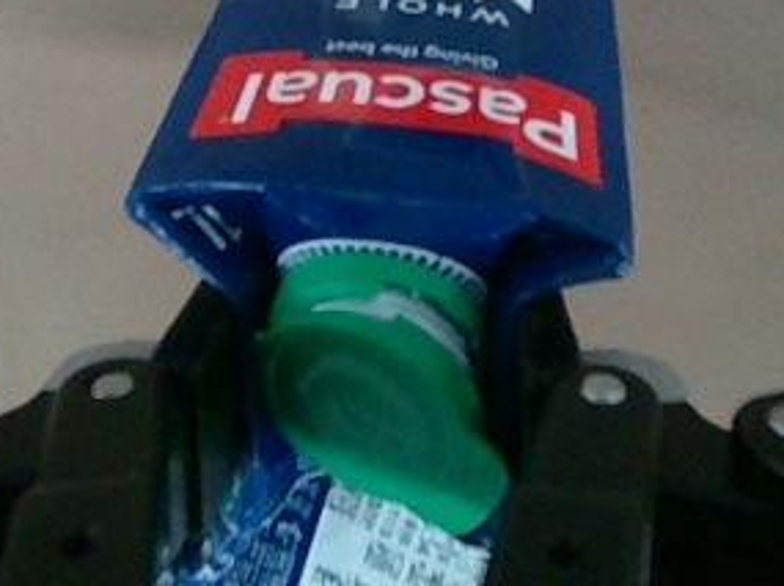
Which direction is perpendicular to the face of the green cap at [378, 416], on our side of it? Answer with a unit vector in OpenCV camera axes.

(-0.31, 0.54, -0.79)

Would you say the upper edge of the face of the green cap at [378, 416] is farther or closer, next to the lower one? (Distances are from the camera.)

closer

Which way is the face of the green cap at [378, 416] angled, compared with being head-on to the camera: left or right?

left

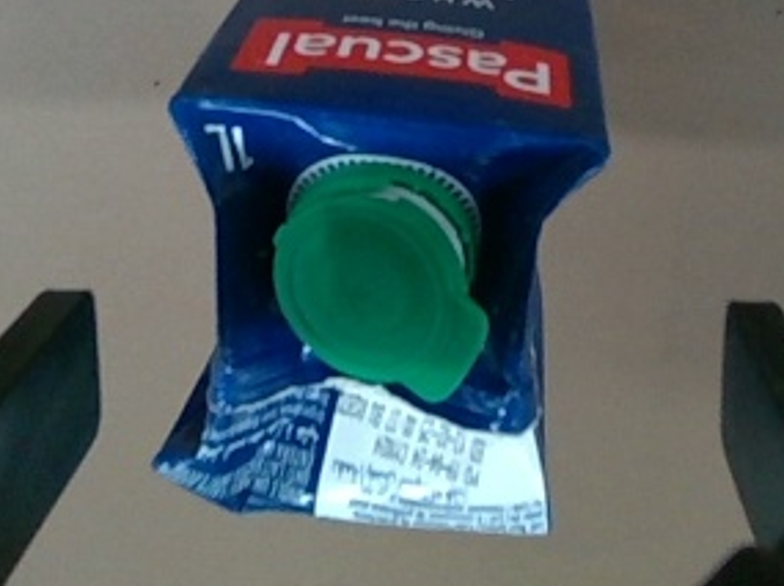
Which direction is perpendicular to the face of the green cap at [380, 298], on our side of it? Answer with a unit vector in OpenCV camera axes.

(-0.21, 0.47, -0.86)

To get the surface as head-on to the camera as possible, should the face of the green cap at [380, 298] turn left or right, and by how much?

turn it right by 14 degrees

